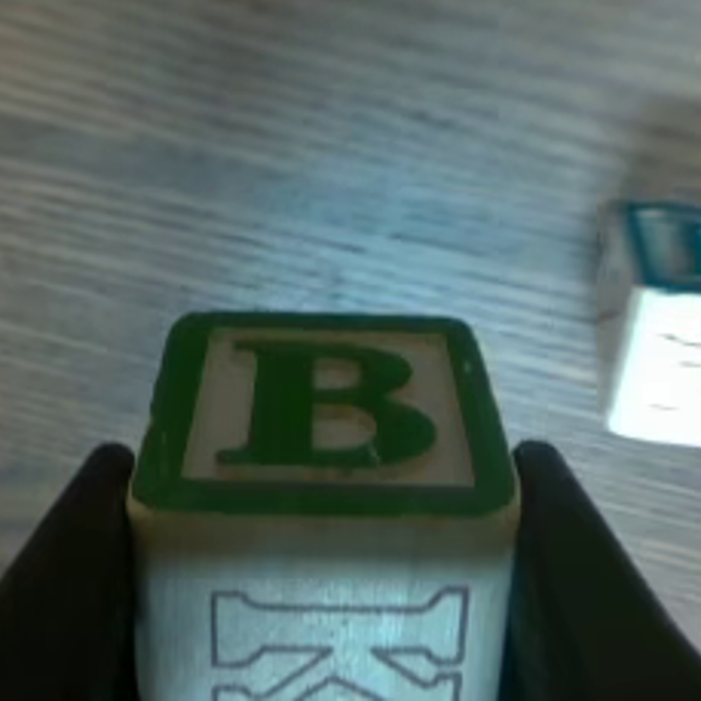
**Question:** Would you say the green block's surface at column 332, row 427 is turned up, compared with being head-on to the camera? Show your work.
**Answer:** Normal (right, down, forward): (0.02, -0.83, -0.55)
Result: Yes.

